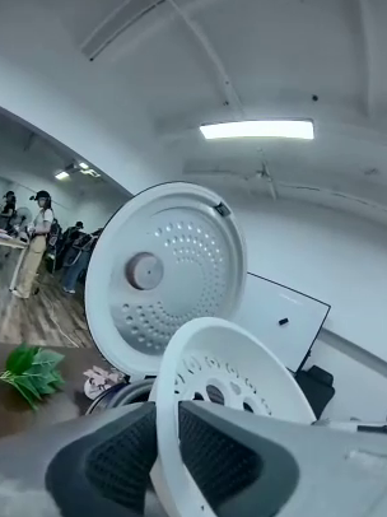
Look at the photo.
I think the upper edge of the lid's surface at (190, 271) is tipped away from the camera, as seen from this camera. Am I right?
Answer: No.
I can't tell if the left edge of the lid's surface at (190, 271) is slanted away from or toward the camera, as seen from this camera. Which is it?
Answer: Toward.
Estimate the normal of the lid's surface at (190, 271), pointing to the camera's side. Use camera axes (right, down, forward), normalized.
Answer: (0.70, 0.13, -0.70)
